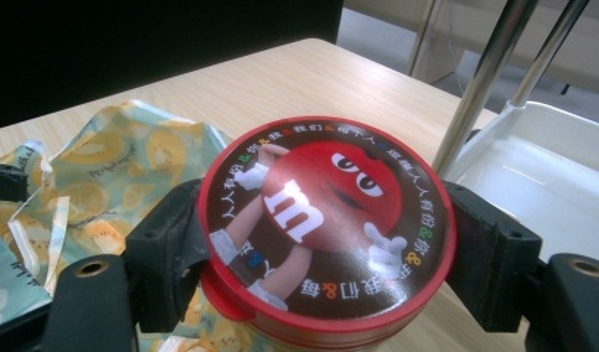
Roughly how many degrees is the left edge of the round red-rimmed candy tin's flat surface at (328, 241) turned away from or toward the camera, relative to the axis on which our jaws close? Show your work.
Normal (right, down, forward): (0.05, -0.62, -0.78)
Line between the fingertips: (1.00, 0.01, 0.04)
Result: 1 deg toward
